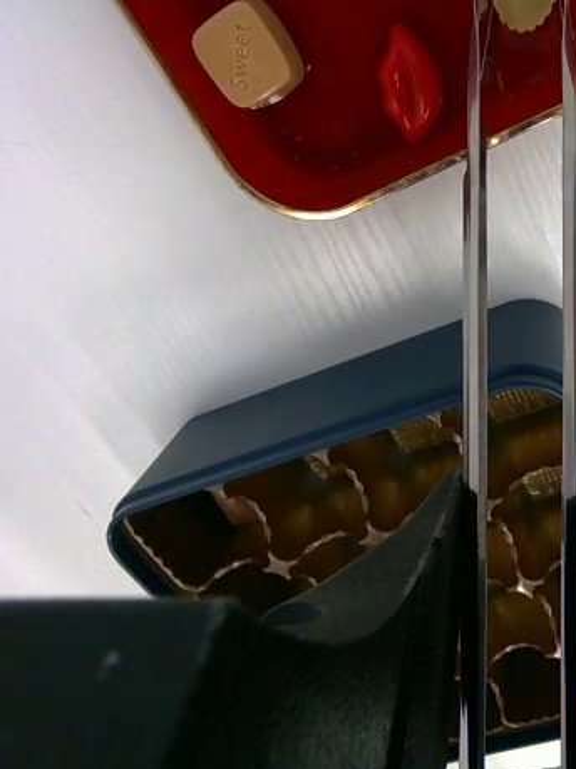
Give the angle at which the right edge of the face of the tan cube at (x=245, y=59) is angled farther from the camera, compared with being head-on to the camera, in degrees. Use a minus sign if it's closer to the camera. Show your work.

Normal (right, down, forward): (-0.32, 0.48, -0.81)
Result: -22

